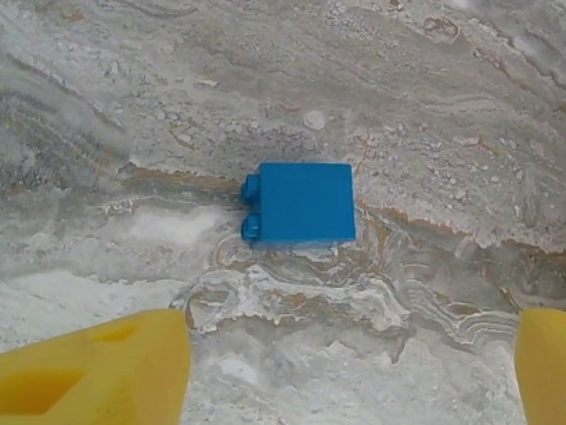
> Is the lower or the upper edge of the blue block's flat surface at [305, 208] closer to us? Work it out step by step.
Normal (right, down, forward): [0.19, -0.15, -0.97]
Result: the lower edge
